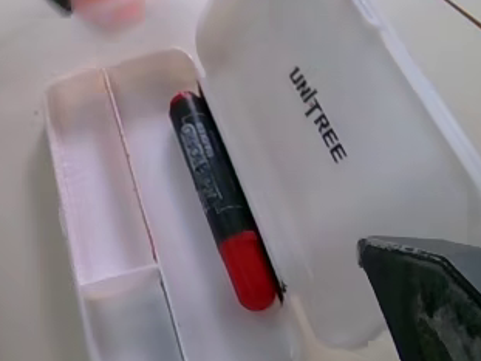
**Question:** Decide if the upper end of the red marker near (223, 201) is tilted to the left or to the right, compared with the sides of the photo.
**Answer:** left

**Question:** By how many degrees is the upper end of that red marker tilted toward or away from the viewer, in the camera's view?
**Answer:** 32 degrees away

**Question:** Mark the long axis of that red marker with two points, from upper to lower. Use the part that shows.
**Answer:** (179, 93) and (266, 308)

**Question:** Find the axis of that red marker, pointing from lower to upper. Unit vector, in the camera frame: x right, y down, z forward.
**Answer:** [-0.34, -0.78, 0.53]

